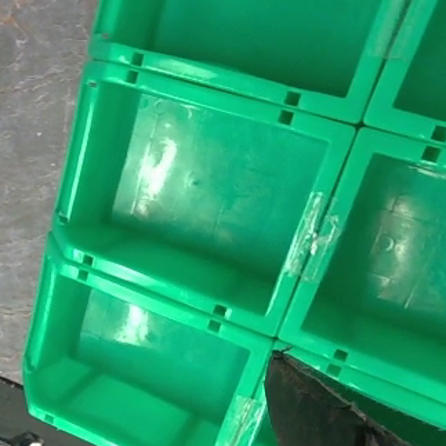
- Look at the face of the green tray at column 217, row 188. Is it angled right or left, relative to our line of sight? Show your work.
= Normal (right, down, forward): (-0.23, 0.10, -0.97)
Result: Left.
